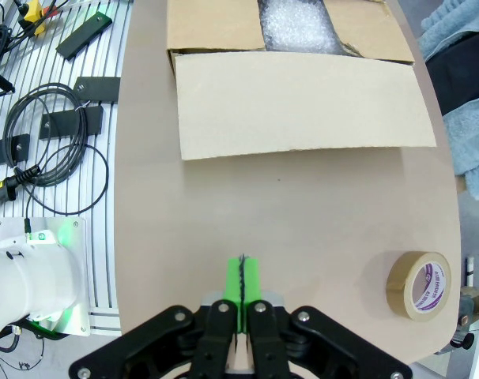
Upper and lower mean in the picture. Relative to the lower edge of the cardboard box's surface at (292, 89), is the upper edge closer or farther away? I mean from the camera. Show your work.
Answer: Normal (right, down, forward): (0.10, -0.15, -0.98)
Result: farther away
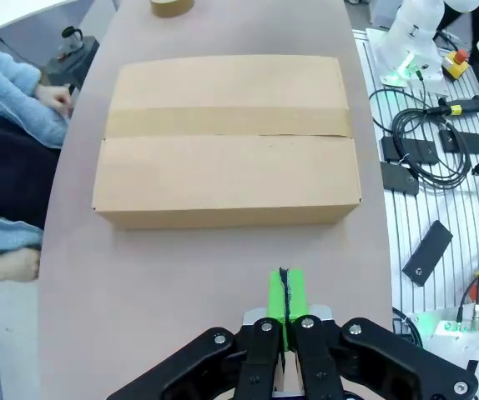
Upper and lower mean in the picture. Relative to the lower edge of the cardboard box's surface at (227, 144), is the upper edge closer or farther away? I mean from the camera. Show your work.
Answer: Normal (right, down, forward): (-0.03, -0.32, -0.95)
Result: farther away
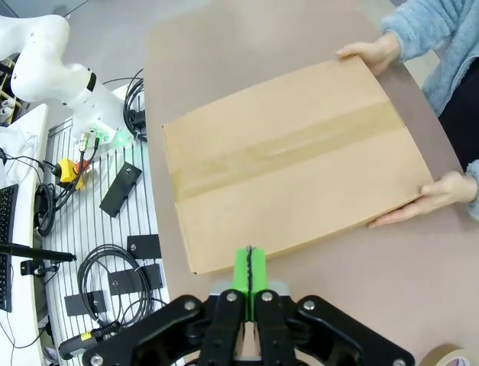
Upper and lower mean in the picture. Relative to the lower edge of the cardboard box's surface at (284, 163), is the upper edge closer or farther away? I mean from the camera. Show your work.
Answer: Normal (right, down, forward): (-0.20, -0.31, -0.93)
Result: farther away
